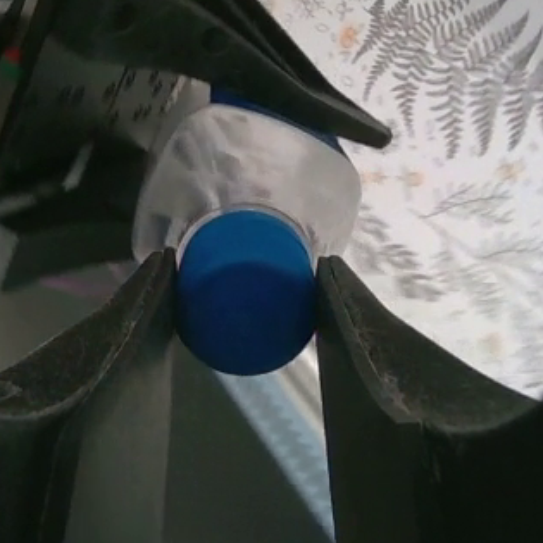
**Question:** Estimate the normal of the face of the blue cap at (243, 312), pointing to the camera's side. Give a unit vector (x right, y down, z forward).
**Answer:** (0.11, 0.36, -0.92)

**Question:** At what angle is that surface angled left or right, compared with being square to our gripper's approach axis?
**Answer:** right by 7°

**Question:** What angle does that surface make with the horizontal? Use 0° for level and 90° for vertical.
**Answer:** 50°

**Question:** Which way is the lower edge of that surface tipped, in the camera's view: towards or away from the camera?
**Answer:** away

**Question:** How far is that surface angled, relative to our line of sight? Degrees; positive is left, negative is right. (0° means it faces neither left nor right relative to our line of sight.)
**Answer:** -5

